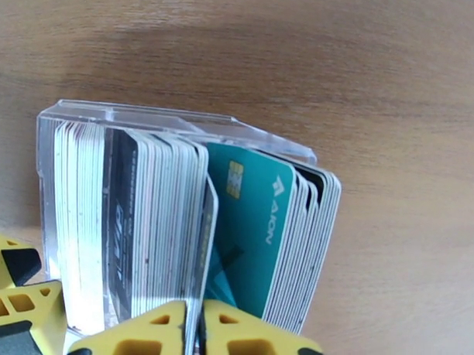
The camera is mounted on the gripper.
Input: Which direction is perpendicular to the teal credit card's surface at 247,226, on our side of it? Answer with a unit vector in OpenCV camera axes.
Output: [-0.80, 0.00, -0.60]
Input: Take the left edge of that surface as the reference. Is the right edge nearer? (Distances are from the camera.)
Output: yes
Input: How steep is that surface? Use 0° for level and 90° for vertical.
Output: 56 degrees
